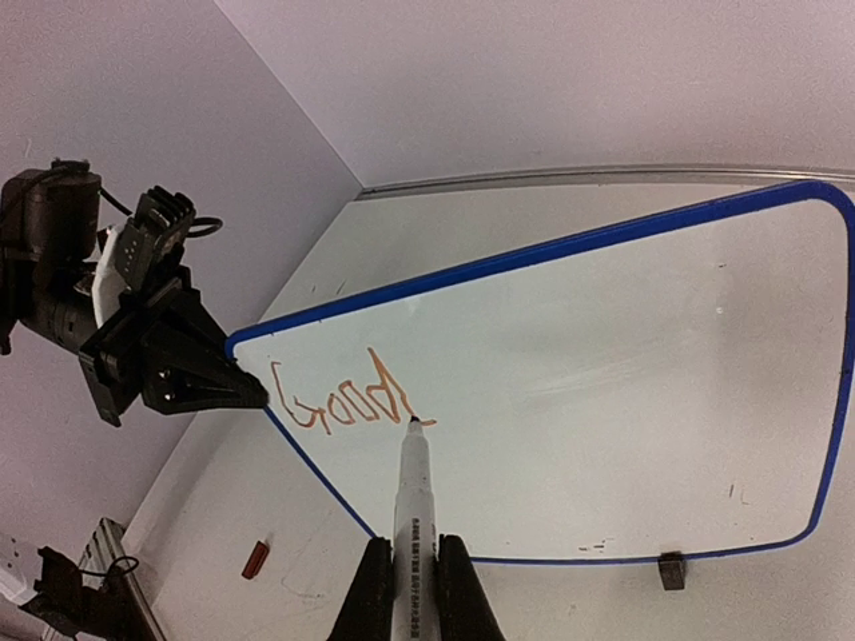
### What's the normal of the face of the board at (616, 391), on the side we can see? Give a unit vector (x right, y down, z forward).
(-0.31, 0.55, -0.77)

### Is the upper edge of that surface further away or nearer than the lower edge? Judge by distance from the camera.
nearer

